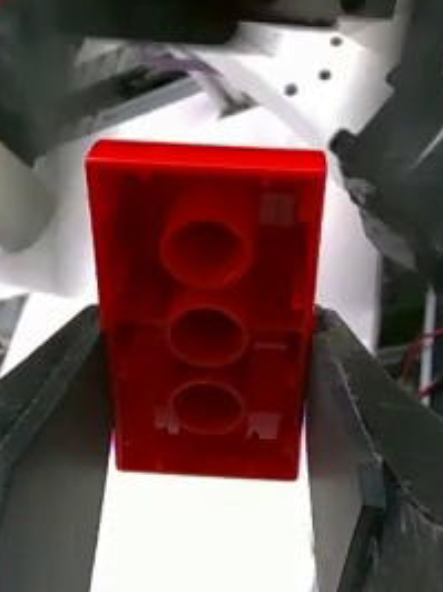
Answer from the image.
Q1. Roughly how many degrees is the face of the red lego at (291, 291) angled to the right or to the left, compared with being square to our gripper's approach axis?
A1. 3 degrees to the left

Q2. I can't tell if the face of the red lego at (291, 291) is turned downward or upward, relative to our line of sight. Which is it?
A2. Downward

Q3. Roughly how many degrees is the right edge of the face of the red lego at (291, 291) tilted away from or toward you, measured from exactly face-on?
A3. 1 degree toward me

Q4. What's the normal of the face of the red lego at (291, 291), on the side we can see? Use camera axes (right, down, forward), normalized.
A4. (-0.08, 0.60, -0.79)

